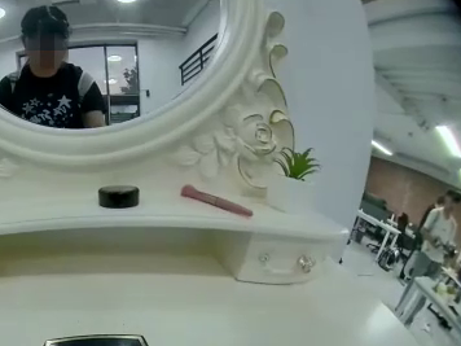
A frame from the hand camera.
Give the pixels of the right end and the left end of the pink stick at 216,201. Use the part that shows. 251,215 and 181,189
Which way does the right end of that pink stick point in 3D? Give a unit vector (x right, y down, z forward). [0.75, 0.16, -0.64]
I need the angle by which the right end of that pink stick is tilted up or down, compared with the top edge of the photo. down by 20 deg
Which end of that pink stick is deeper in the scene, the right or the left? the left end
